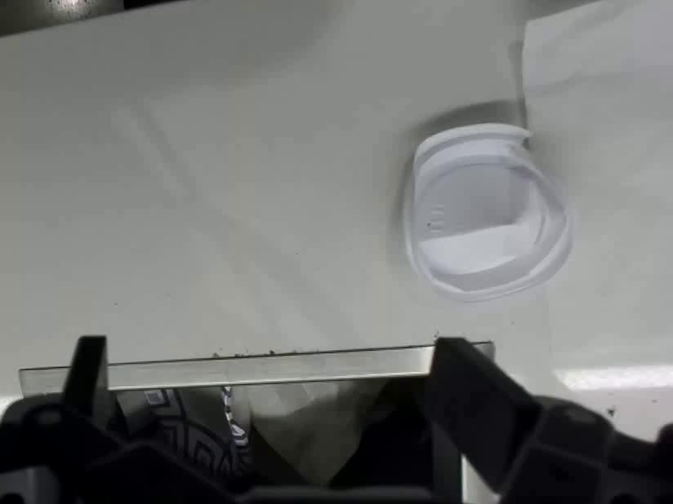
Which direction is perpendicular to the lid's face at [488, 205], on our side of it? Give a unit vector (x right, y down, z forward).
[0.07, 0.15, -0.99]

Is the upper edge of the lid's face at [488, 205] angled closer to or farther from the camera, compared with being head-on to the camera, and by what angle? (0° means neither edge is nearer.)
5 degrees closer to the camera

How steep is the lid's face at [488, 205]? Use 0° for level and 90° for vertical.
3 degrees

